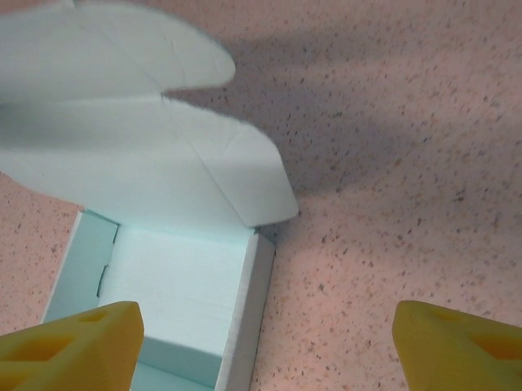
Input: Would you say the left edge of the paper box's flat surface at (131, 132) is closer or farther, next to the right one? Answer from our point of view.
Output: Farther
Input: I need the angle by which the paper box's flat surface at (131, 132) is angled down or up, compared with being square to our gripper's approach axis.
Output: 37° down
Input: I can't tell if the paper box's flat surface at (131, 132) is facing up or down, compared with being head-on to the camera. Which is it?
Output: Down
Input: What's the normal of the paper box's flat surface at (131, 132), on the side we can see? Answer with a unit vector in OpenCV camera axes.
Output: [-0.23, 0.87, -0.44]
